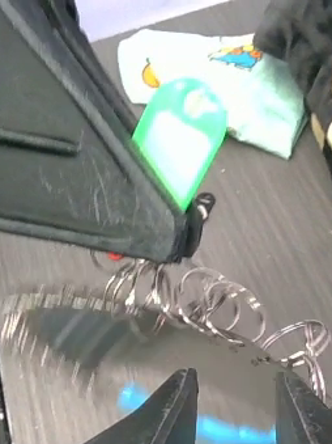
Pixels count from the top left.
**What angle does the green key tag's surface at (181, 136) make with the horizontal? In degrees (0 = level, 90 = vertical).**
37 deg.

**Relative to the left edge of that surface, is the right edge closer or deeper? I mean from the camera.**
Closer.

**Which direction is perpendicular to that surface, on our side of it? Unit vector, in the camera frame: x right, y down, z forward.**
x=-0.38, y=0.00, z=-0.93

